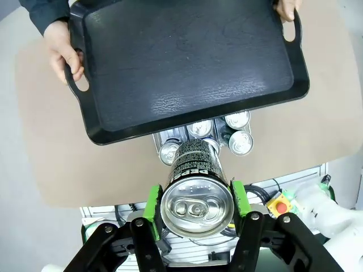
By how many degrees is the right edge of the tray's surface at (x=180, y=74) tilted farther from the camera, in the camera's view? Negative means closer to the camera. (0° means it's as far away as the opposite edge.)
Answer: -4
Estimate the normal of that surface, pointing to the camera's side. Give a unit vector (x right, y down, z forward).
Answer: x=-0.06, y=0.18, z=-0.98
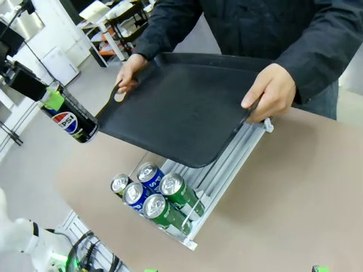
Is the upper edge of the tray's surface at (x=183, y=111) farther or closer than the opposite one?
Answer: farther
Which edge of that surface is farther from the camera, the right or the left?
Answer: left
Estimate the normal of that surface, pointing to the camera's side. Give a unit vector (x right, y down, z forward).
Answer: x=-0.42, y=-0.65, z=-0.63
